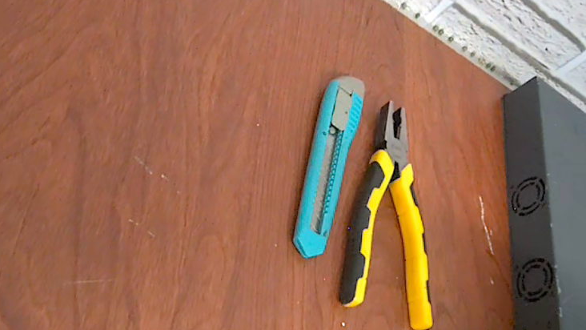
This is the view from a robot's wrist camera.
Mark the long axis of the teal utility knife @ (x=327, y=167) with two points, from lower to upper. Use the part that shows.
(x=306, y=257) and (x=348, y=75)
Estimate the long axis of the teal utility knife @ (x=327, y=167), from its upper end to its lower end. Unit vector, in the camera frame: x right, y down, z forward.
[-0.23, 0.81, -0.54]
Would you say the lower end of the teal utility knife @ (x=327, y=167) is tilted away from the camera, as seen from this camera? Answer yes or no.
No.
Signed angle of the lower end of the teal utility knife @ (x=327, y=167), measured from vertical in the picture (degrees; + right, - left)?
-13
